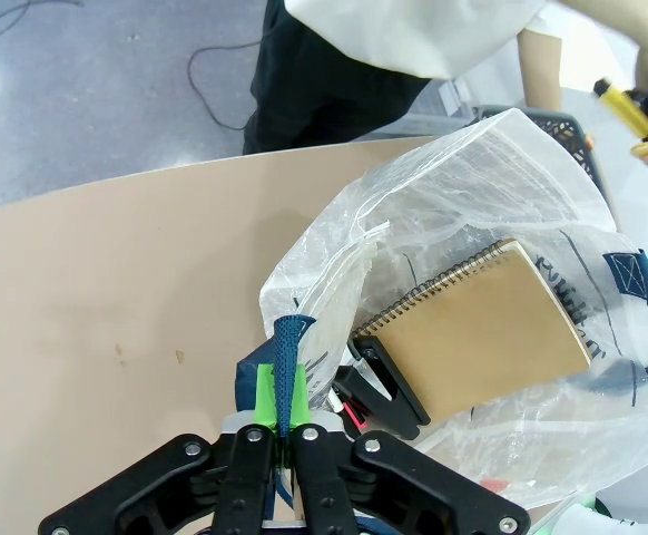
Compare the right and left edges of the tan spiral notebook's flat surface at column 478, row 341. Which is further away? the left edge
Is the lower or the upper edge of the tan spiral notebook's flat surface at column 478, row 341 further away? the lower edge
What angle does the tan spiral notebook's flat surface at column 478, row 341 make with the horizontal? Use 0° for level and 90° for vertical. 74°
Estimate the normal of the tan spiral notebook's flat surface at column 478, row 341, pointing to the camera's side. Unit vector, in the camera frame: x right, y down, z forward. x=-0.53, y=0.57, z=-0.63
